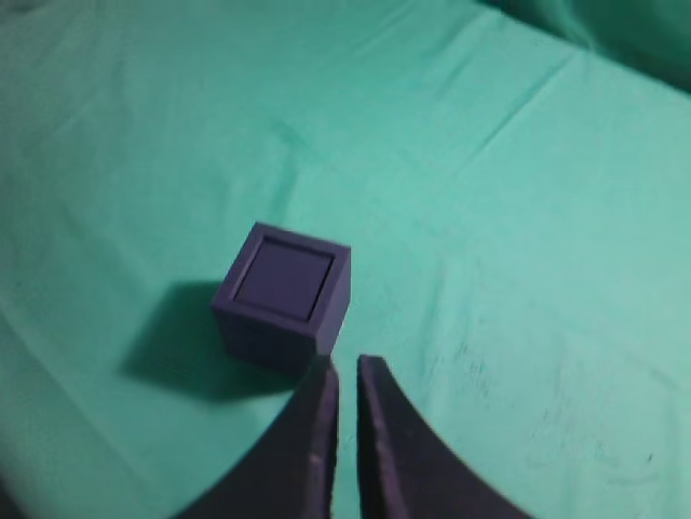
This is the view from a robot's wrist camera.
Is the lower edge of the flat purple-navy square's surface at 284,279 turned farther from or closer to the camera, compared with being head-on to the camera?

Closer.

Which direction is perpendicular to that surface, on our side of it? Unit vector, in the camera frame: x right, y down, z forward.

x=0.02, y=-0.59, z=-0.81

